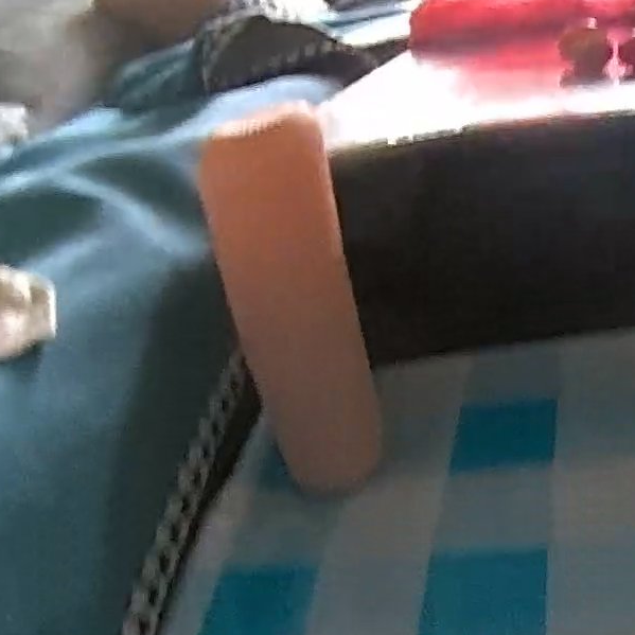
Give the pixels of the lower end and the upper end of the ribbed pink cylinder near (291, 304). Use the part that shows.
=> (341, 492) and (259, 114)
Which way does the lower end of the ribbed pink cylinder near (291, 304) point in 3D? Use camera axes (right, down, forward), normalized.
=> (0.23, 0.88, 0.41)
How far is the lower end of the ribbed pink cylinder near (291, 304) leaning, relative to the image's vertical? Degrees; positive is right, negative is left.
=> 12
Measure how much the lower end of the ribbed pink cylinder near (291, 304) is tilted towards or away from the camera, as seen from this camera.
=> 24° away
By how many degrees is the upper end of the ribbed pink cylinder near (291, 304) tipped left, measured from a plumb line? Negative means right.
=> -6
